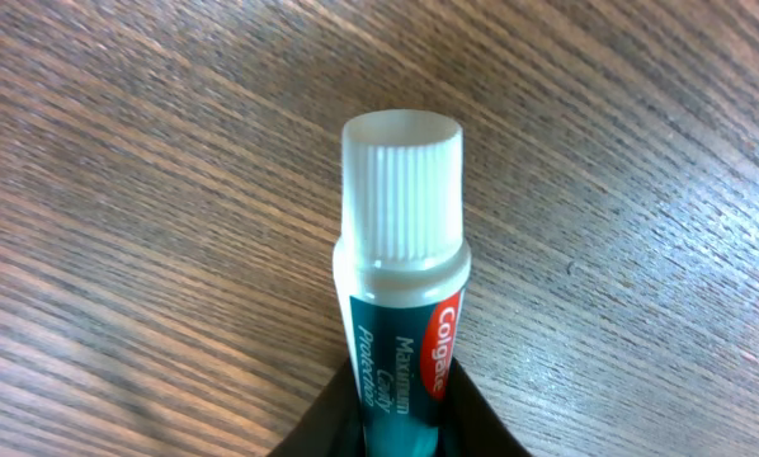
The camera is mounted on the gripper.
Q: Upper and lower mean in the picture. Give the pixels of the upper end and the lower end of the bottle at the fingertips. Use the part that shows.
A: x=399, y=109 and x=401, y=456
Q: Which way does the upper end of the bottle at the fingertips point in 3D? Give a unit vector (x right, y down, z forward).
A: (-0.02, -0.95, -0.31)
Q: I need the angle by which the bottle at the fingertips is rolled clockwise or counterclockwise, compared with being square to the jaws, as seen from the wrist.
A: Counterclockwise by 1°
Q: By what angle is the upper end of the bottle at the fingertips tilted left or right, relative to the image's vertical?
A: 0°
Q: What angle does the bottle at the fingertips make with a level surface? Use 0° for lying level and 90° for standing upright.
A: 11°
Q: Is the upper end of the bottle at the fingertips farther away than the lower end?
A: No
